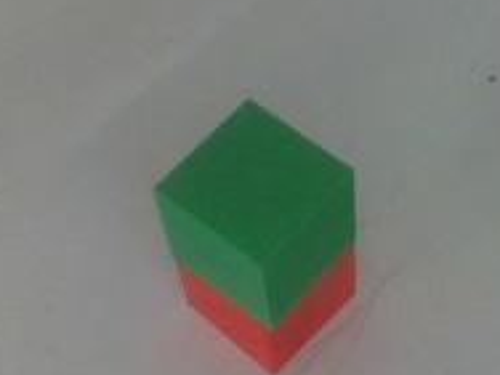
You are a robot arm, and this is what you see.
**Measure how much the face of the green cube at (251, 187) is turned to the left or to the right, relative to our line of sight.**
5 deg to the left

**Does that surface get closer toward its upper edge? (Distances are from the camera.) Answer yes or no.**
no

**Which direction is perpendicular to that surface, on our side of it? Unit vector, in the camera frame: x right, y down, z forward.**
(-0.08, -0.43, -0.90)

